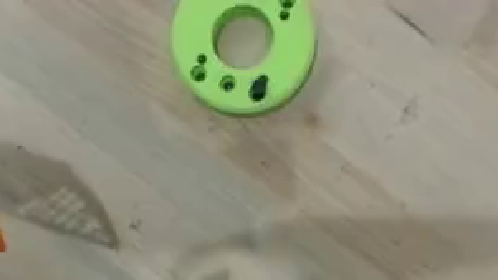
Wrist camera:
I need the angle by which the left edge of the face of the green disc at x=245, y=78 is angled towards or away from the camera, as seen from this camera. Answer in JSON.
{"direction": "away", "degrees": 3}

